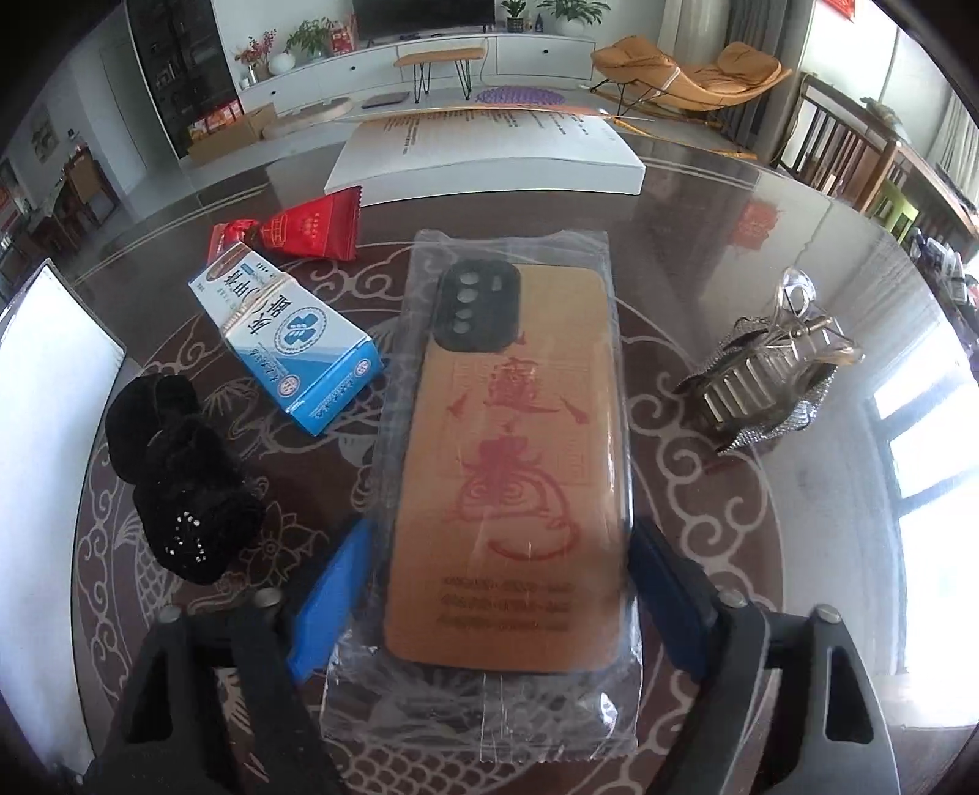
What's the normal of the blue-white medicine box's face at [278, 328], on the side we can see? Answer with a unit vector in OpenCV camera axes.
[-0.03, -0.49, -0.87]
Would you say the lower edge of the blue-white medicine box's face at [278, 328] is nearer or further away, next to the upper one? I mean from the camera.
nearer
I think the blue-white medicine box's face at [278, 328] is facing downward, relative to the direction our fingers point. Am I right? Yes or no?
no
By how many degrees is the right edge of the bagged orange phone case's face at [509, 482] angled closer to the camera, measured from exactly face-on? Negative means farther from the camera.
1
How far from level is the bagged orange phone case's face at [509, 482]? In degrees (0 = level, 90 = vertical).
3 deg
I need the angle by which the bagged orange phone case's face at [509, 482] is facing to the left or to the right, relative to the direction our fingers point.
5 deg left
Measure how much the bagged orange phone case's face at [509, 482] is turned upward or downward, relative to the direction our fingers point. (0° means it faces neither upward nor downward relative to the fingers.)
39 deg up
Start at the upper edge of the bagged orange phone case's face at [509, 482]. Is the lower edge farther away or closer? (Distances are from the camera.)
closer
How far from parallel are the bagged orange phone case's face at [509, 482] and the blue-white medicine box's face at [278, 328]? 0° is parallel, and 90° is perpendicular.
3 deg
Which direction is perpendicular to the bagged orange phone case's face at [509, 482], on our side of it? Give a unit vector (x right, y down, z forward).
[-0.07, -0.46, -0.88]
